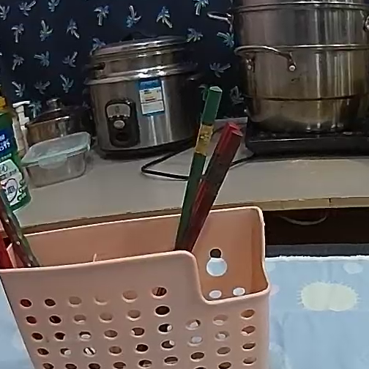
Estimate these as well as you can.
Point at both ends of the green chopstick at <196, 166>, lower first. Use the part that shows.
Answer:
<178, 248> and <217, 86>
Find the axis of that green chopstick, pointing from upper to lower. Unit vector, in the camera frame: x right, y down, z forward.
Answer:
x=-0.19, y=0.88, z=0.44
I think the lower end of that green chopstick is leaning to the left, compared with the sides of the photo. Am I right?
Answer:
Yes
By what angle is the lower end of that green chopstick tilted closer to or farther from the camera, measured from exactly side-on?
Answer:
25° farther
